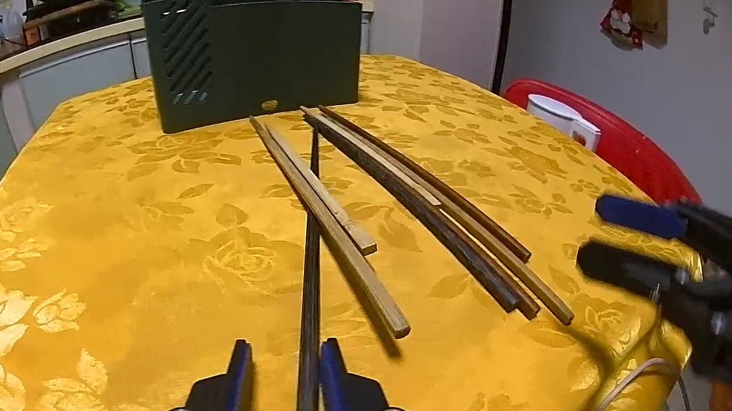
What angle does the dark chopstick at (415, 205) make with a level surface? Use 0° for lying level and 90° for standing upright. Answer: 0 deg.
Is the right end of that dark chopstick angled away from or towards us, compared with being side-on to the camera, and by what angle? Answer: Towards by 47 deg.
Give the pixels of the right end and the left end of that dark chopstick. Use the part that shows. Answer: (517, 308) and (303, 113)
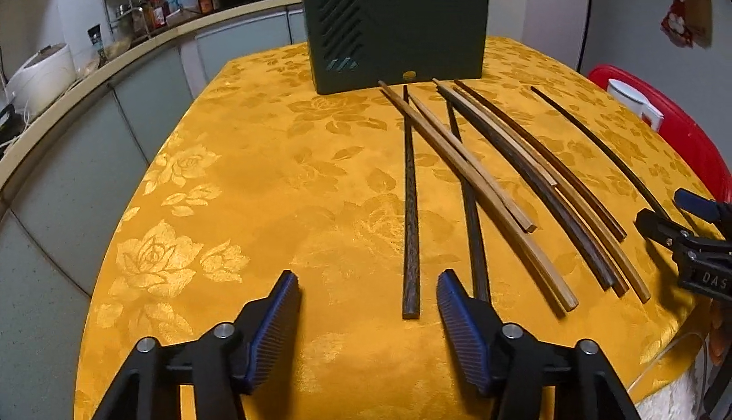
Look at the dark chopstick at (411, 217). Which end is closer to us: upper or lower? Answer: Lower.
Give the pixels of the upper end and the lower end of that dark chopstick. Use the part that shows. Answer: (407, 115) and (411, 319)
